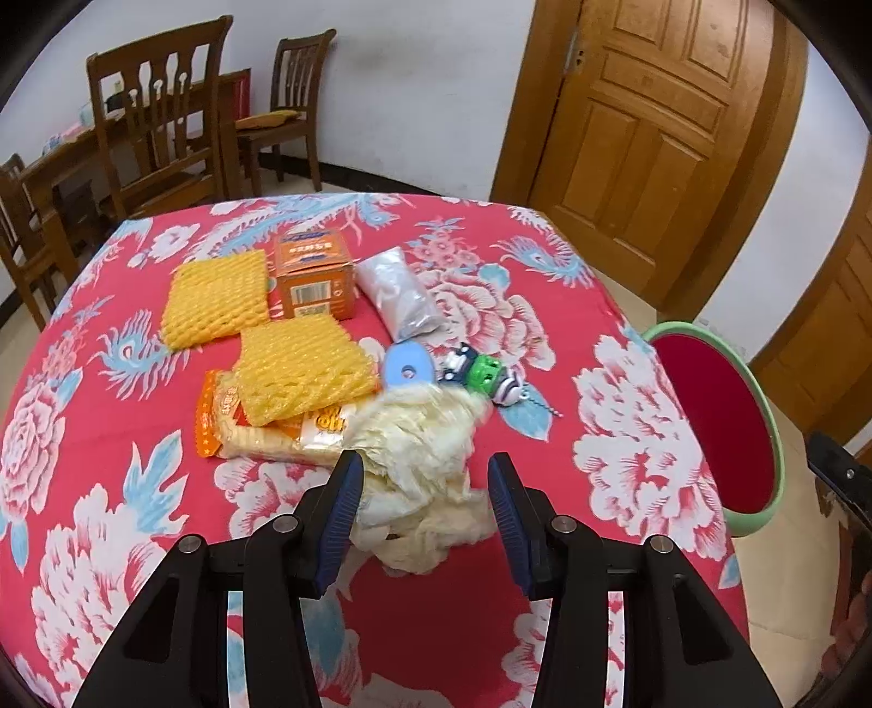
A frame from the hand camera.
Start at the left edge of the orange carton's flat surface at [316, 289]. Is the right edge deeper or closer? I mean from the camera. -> deeper
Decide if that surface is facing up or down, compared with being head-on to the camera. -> down
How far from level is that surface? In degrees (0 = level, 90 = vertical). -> 85 degrees
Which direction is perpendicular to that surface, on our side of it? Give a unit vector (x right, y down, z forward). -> [0.40, 0.67, -0.63]
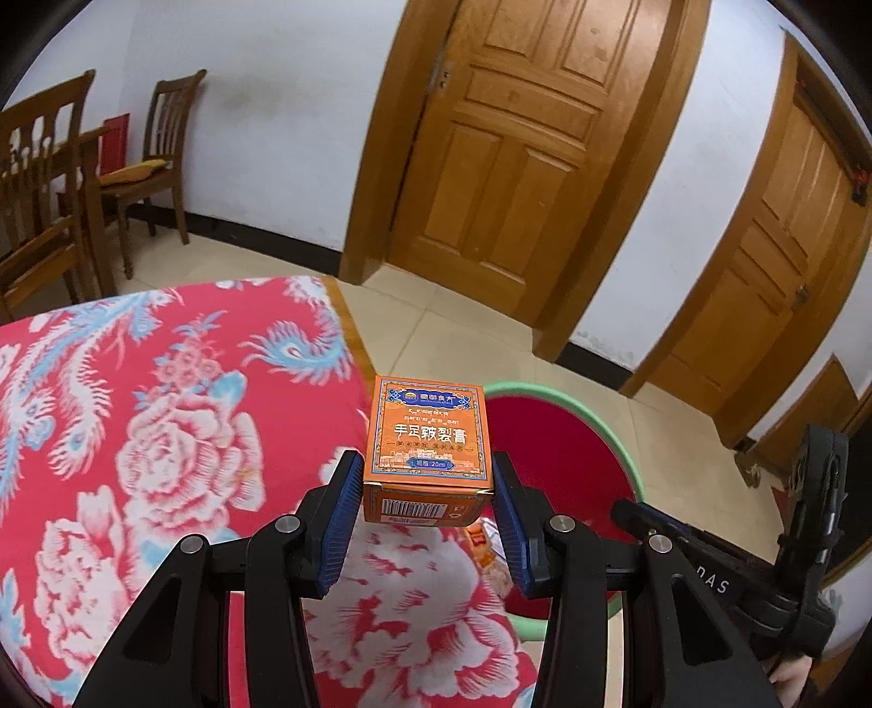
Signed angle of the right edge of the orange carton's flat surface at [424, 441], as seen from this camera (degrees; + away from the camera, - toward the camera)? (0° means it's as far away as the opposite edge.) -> 8
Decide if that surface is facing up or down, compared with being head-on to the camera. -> up
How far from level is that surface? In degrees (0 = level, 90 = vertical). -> 9 degrees
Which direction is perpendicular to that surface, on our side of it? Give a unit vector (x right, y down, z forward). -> [0.14, -0.70, -0.70]
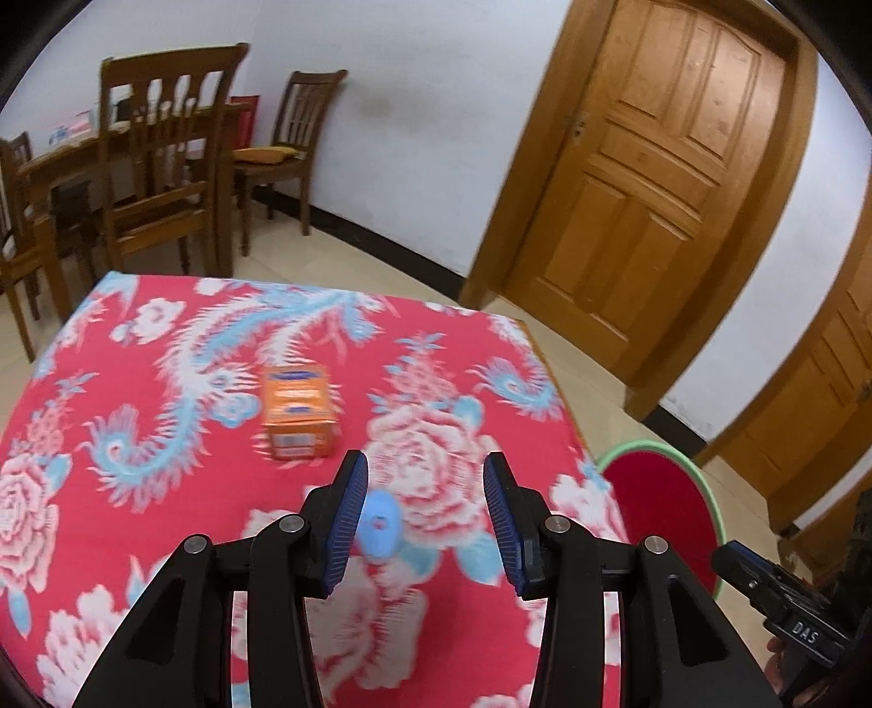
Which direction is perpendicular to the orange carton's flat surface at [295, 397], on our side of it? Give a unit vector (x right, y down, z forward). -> [0.29, -0.72, -0.63]
